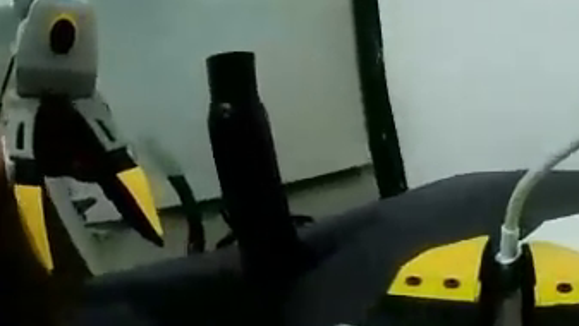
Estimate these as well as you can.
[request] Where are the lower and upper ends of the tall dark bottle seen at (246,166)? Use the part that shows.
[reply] (279,277) and (230,52)
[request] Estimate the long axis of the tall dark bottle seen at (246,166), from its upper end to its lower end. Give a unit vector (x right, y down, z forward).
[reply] (0.20, 0.98, 0.10)
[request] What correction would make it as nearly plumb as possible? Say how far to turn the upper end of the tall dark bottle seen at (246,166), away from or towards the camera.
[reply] 0°
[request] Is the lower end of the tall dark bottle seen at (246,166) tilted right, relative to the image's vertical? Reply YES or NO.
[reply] YES
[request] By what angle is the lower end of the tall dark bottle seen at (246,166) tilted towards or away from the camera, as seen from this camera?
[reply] Away by 5°
